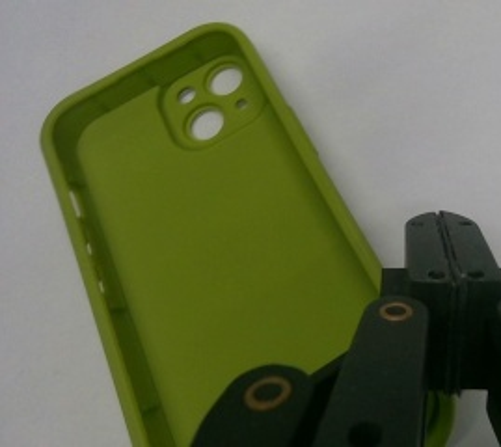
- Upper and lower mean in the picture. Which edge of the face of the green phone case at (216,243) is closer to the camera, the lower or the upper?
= The lower edge
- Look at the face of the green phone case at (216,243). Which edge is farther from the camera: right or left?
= The left edge
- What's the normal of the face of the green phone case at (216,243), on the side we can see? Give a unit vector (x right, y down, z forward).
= (-0.42, -0.30, -0.85)
